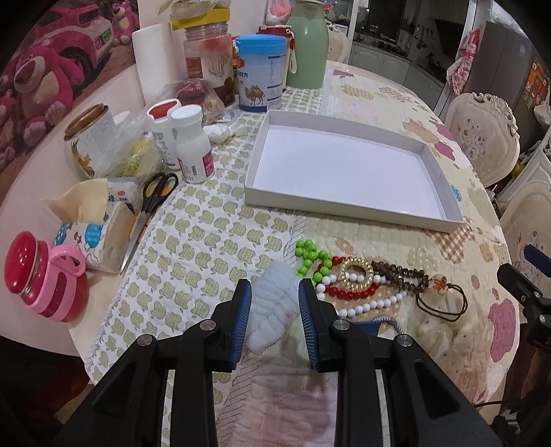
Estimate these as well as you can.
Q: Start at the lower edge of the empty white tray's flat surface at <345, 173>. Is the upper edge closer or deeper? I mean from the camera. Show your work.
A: Normal (right, down, forward): [0.03, -0.54, -0.84]
Result: deeper
